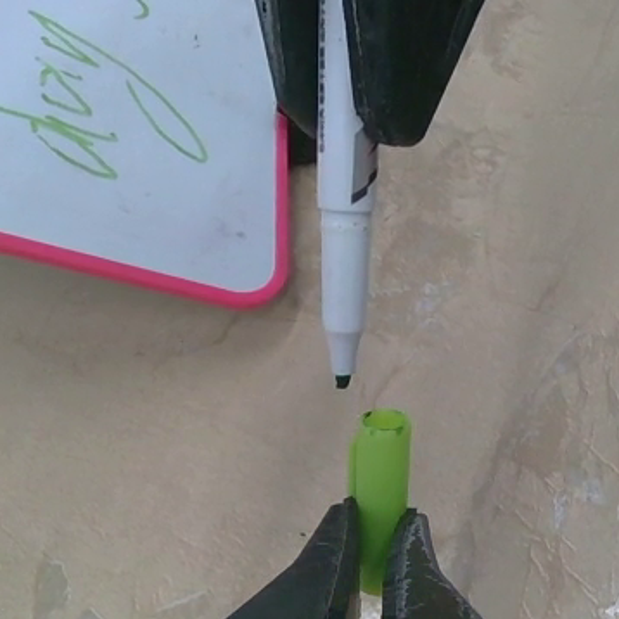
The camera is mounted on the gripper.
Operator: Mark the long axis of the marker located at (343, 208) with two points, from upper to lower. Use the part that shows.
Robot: (335, 0) and (349, 388)
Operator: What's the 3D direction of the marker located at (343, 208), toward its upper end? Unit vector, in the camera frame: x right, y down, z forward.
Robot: (-0.05, -0.96, -0.26)
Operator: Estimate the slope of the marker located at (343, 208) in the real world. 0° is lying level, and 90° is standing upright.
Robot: 52 deg.
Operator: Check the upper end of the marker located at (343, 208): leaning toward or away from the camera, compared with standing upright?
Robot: Away.
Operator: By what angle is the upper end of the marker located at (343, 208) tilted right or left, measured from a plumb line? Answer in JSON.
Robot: {"direction": "right", "degrees": 12}
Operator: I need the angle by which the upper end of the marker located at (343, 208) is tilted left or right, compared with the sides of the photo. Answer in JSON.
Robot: {"direction": "left", "degrees": 2}
